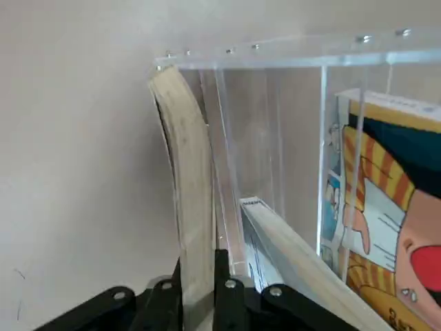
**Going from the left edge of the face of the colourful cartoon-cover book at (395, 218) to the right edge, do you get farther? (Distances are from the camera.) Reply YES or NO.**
NO

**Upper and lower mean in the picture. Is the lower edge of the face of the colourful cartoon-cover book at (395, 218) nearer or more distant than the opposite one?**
More distant

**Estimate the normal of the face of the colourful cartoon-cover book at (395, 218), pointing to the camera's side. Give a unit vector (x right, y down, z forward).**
[-0.95, 0.23, -0.21]

